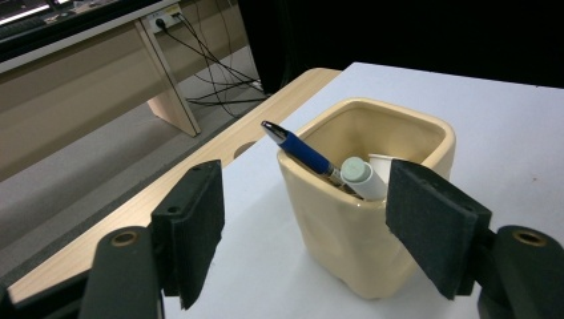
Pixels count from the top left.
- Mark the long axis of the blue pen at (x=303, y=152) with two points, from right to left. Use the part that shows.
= (x=345, y=182) and (x=262, y=122)
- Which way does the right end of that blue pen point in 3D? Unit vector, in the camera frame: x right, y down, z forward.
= x=0.77, y=0.53, z=0.35
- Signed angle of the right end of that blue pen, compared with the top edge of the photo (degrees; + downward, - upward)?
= 36
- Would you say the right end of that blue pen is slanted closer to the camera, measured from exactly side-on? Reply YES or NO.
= NO
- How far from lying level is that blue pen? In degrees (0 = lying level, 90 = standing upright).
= 52°
